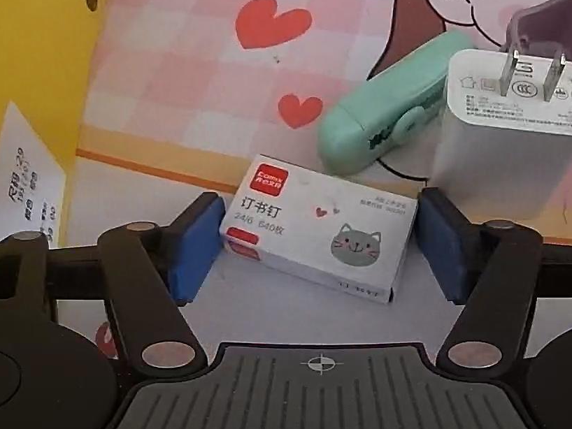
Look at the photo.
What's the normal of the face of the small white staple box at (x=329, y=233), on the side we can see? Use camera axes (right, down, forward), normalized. x=-0.15, y=-0.35, z=-0.93
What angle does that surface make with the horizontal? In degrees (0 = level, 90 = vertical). 7 degrees
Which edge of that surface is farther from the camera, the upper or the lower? upper
